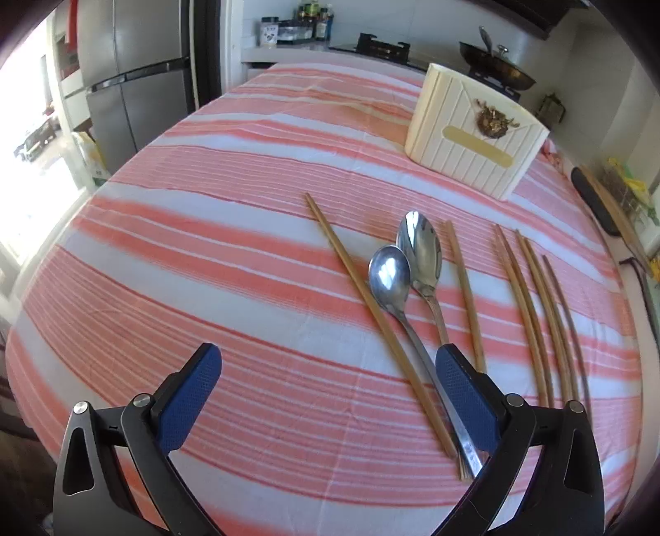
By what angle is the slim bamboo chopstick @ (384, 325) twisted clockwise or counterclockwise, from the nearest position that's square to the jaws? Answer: 33° counterclockwise
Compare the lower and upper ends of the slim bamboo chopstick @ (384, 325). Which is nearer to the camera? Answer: the lower end
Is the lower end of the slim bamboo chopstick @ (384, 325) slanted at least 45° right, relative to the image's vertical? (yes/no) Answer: no
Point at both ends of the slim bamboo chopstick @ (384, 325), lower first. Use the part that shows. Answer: (455, 459) and (305, 192)
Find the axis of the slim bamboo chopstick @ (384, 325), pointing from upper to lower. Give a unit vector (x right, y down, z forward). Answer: [0.42, 0.78, -0.46]
